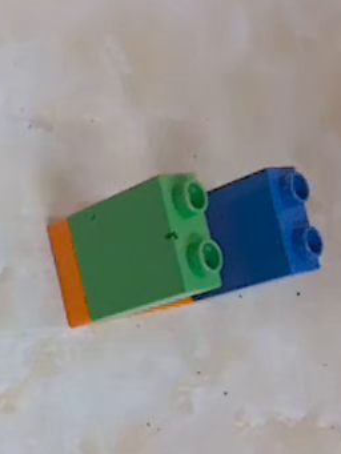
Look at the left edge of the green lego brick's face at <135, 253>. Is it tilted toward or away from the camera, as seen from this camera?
Away.

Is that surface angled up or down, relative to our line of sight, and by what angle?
9 degrees down.

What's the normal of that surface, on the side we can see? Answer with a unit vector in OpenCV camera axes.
x=-0.66, y=0.10, z=-0.74

